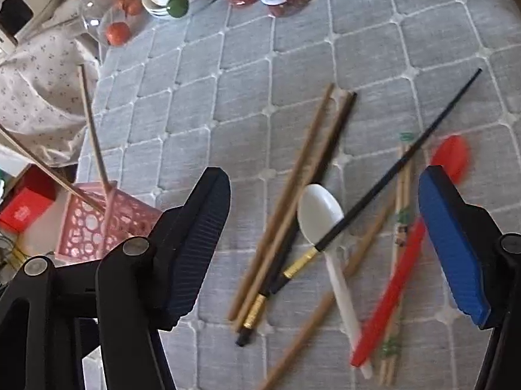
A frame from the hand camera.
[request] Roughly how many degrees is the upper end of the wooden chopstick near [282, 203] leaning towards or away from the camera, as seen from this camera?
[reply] Away by 7 degrees
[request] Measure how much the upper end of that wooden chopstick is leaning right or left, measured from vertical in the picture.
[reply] Right by 23 degrees
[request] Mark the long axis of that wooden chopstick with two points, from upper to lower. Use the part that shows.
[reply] [333, 83] and [230, 321]
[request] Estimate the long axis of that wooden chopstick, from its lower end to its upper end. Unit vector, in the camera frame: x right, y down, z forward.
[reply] [0.41, -0.91, 0.11]
